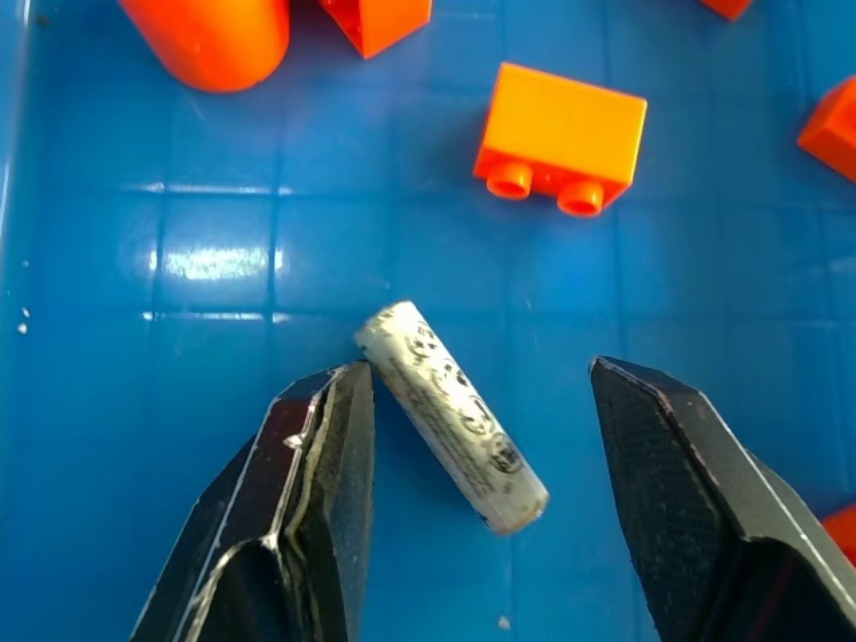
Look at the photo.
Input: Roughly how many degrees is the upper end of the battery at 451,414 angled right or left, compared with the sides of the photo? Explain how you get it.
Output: Ends: upper 380,311; lower 528,524
Result: left by 35°
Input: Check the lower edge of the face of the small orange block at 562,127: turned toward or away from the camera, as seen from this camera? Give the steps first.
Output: Normal (right, down, forward): (0.07, -0.09, -0.99)
Result: toward the camera
